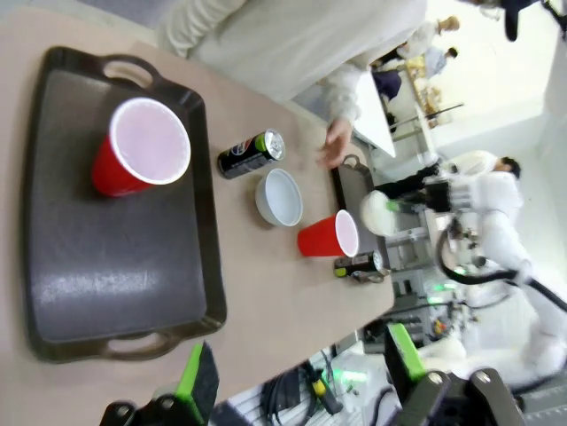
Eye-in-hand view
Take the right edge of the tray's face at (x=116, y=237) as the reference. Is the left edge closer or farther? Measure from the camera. Closer.
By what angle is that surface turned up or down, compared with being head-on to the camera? Up by 10 deg.
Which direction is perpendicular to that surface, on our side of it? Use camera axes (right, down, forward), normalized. [0.80, -0.22, -0.56]
